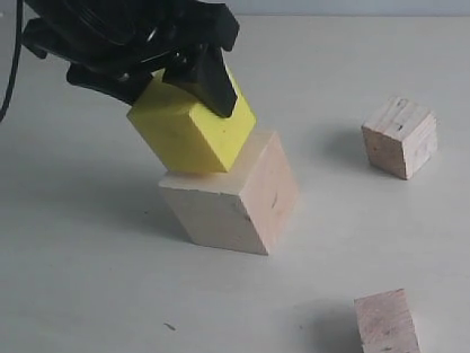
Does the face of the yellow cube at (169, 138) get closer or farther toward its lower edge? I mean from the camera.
farther

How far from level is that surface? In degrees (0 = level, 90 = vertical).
86 deg

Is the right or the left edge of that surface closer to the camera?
the right edge

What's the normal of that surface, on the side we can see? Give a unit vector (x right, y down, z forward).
x=-0.34, y=0.76, z=-0.56

